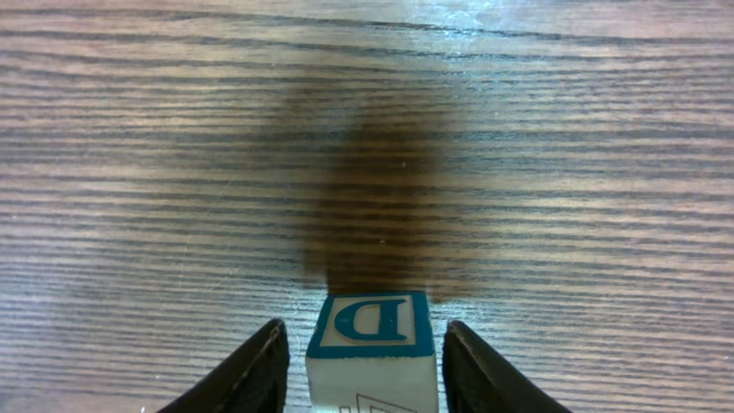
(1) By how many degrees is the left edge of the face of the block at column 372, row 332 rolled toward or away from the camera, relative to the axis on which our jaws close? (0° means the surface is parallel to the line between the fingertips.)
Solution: 5° away from the camera
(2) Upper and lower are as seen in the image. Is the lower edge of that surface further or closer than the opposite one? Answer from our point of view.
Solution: closer
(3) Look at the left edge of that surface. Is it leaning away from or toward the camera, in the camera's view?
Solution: away from the camera
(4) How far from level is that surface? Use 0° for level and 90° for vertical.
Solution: 90°
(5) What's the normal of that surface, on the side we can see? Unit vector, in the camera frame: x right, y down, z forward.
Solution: x=-0.09, y=-0.96, z=-0.25
